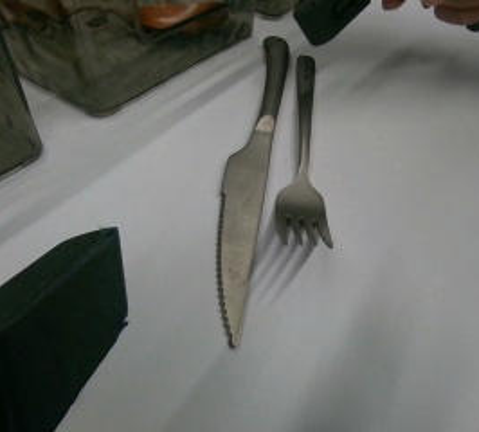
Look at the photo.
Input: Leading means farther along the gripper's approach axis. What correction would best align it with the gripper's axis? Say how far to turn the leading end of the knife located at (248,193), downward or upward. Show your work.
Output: Ends: upper (283,38); lower (214,344)
Axis, lower to upper (right, down, forward): x=0.17, y=-0.75, z=0.64
Fingers: x=0.10, y=-0.30, z=0.95
Result: turn it downward by 32 degrees
